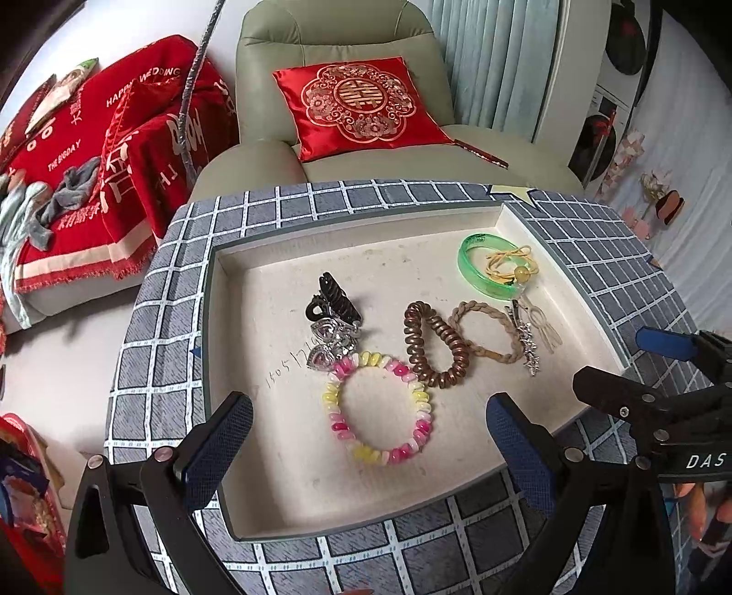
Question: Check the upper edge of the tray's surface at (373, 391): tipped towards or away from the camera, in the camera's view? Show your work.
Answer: Normal (right, down, forward): [0.04, -0.62, -0.78]
Result: away from the camera

